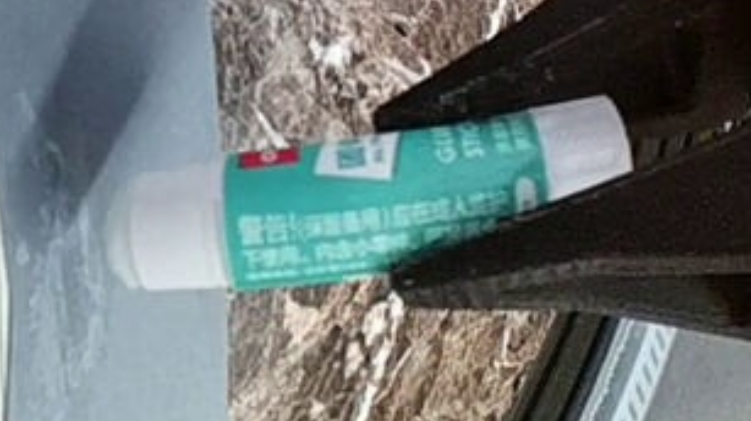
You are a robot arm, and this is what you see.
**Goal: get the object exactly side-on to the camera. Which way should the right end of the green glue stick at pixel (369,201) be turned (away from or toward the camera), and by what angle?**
0 degrees.

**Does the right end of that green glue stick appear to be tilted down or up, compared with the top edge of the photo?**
Up.

